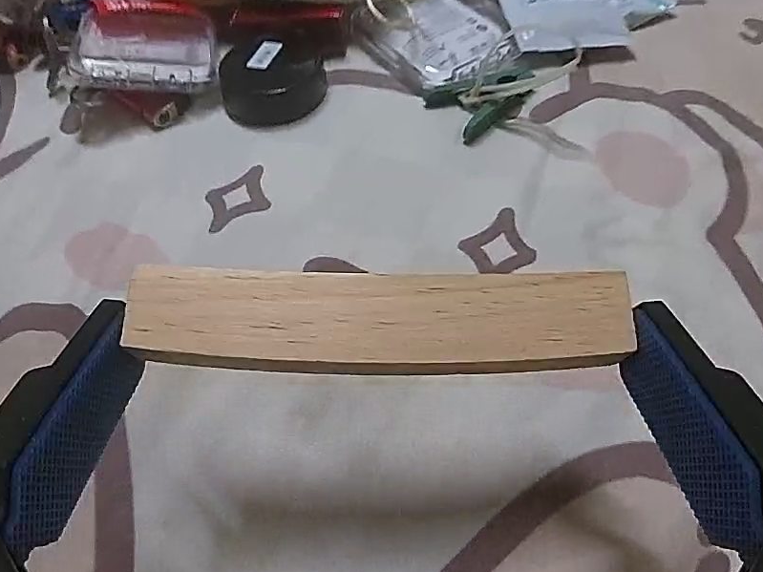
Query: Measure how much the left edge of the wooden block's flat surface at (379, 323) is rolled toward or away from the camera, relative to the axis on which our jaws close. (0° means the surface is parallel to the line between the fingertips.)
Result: 3° toward
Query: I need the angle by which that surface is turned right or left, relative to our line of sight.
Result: 3° right
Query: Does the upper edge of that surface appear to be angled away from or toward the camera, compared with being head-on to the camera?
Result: Away
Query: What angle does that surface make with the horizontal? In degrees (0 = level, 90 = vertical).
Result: 14°
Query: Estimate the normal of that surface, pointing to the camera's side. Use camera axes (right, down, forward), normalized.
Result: x=0.05, y=-0.33, z=-0.94
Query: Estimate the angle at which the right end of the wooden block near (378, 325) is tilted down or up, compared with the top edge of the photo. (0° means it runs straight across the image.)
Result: 0°
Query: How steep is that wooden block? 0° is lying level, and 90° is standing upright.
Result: 4°
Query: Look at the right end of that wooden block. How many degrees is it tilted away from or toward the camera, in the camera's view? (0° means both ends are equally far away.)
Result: 3° away
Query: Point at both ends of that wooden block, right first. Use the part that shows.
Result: (633, 315) and (123, 312)
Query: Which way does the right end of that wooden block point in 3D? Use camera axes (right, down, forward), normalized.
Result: x=1.00, y=0.01, z=0.05
